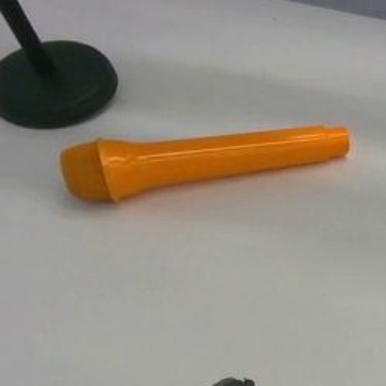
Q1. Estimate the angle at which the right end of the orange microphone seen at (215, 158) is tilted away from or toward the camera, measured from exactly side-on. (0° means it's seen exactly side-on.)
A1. Away by 7°.

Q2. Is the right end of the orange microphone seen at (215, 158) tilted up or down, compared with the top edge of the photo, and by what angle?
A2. Up by 8°.

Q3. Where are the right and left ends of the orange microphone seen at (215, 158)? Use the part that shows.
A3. (349, 140) and (64, 179)

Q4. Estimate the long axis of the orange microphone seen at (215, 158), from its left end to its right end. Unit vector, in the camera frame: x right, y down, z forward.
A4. [0.98, -0.20, 0.08]

